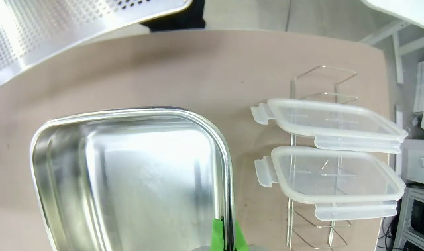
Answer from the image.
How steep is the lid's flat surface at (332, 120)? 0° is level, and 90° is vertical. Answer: 68°.
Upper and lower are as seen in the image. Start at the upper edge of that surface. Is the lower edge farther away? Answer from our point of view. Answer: No.
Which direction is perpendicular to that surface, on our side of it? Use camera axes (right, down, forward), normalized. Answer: [0.02, -0.94, -0.34]
